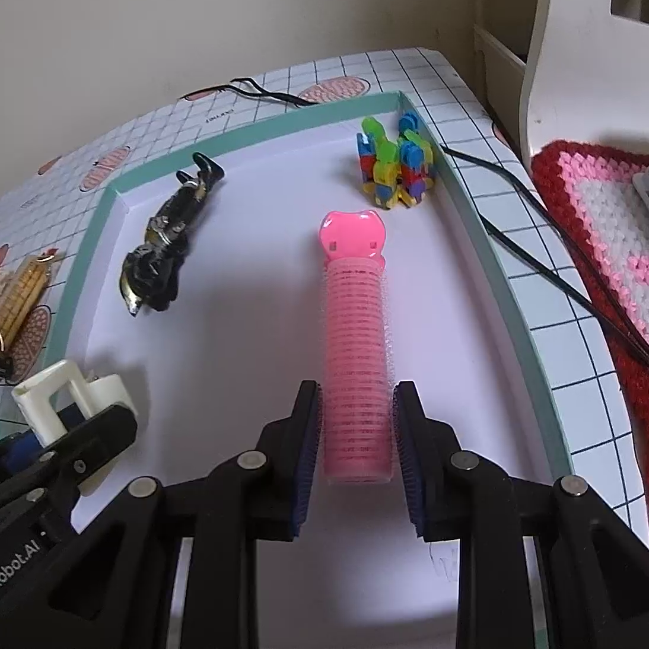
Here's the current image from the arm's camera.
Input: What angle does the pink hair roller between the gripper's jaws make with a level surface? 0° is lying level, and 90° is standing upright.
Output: 3°
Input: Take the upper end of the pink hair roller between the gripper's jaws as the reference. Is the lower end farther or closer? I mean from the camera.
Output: closer
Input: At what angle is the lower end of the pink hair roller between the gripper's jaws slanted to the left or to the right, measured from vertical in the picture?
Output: 2° to the right
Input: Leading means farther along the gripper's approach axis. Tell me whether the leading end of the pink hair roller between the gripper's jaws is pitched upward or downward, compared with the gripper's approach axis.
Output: upward
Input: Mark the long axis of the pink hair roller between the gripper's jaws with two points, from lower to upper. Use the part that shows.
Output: <360, 483> and <351, 210>
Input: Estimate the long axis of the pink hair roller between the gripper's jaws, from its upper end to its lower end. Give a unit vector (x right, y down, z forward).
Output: [-0.01, 0.90, -0.44]
